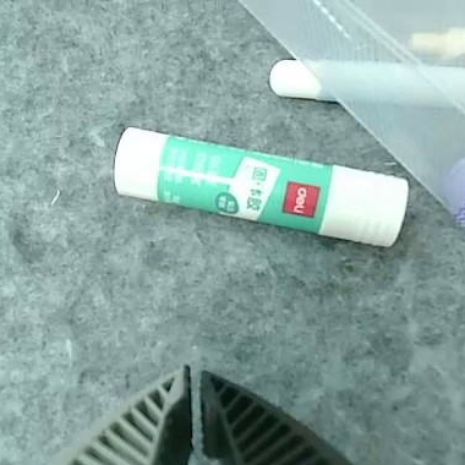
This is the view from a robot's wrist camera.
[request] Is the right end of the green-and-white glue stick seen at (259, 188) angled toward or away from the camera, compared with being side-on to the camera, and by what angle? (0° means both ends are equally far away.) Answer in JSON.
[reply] {"direction": "toward", "degrees": 2}
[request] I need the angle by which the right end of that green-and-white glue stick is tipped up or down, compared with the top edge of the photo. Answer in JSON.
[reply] {"direction": "down", "degrees": 11}
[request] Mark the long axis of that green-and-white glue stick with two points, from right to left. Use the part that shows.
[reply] (404, 215) and (114, 161)
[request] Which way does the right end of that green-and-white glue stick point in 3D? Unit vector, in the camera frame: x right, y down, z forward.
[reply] (0.98, 0.19, -0.07)
